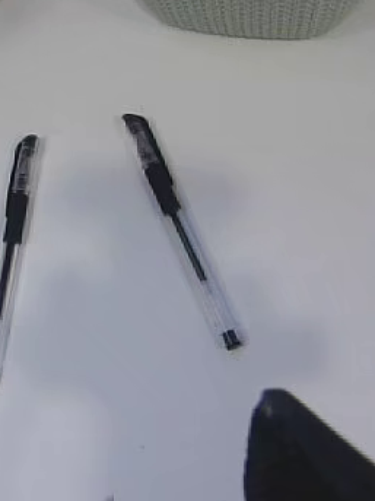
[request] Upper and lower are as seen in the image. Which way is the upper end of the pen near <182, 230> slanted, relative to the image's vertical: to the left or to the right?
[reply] left
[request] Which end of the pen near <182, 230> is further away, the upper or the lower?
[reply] upper
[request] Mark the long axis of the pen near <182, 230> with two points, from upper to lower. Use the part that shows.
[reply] <131, 112> and <234, 349>
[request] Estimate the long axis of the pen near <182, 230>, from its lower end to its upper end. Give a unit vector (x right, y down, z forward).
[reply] [-0.38, -0.89, 0.26]
